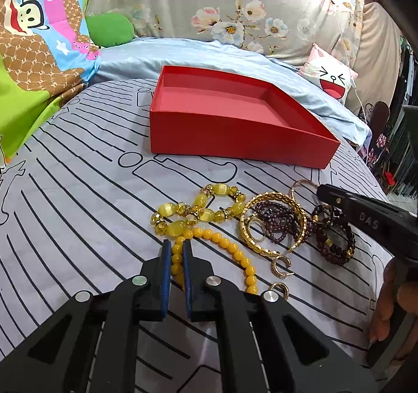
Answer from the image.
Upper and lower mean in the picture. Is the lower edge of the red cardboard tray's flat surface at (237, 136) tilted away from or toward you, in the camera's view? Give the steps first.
Normal (right, down, forward): x=0.12, y=0.80, z=-0.59
Result: away

